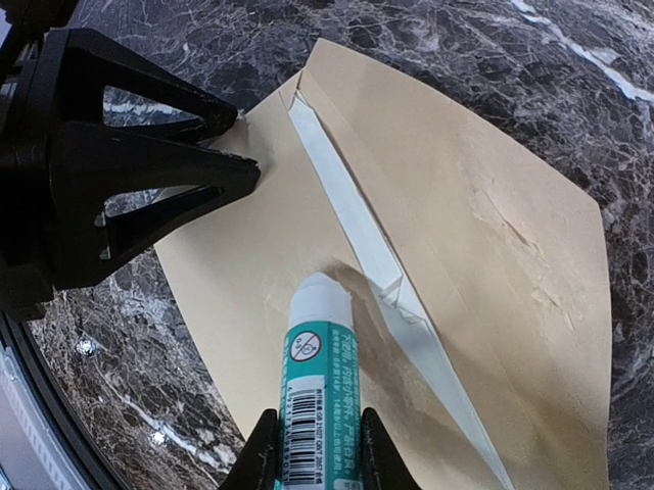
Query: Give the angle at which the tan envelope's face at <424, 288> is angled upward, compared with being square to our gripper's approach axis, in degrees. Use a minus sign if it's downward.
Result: 31
